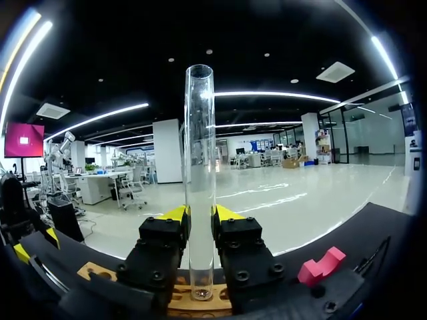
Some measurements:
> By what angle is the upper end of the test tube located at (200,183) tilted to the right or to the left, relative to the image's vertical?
left by 1 degree
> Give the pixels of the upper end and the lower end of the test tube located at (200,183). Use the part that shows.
(200,64) and (203,299)
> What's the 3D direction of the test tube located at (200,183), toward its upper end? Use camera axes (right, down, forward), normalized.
x=-0.01, y=-1.00, z=0.00
